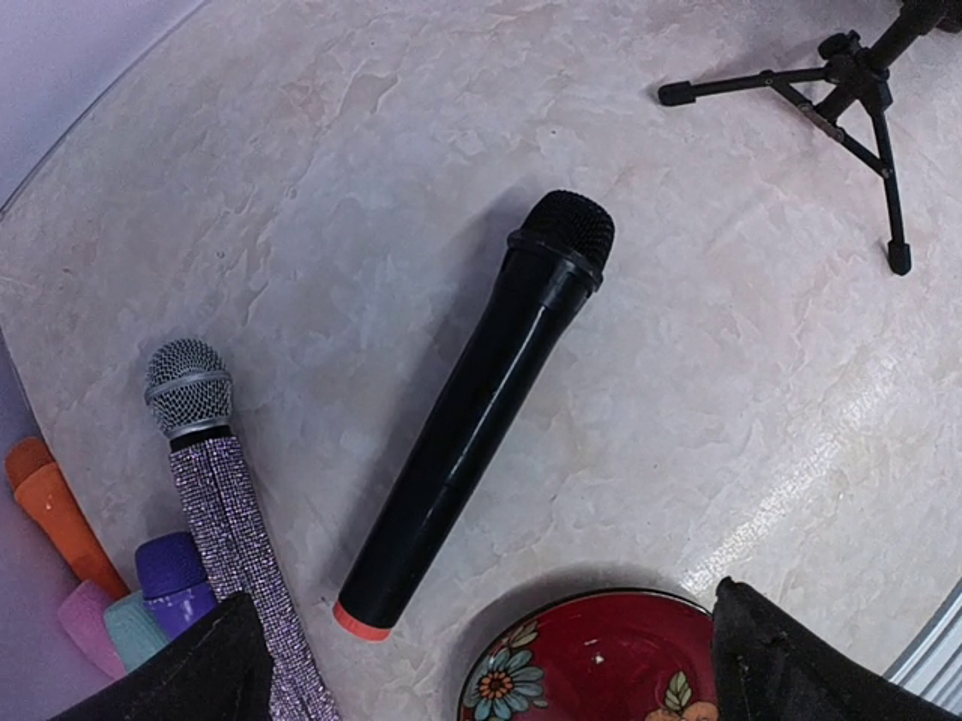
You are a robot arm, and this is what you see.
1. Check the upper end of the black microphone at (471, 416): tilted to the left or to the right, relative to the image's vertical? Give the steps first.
Ends: upper (585, 198); lower (355, 634)
Result: right
